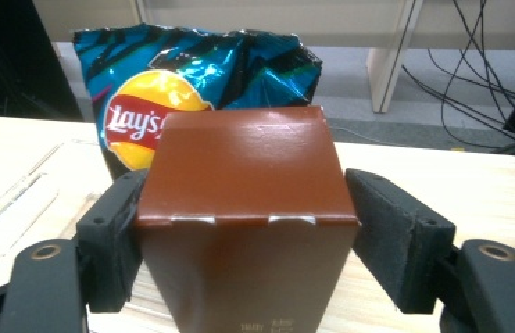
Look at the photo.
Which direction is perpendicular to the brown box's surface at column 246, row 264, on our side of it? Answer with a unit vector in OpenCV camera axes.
[0.07, 0.60, -0.80]
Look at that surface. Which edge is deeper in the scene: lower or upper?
Lower
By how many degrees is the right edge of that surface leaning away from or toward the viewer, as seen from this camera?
3° away
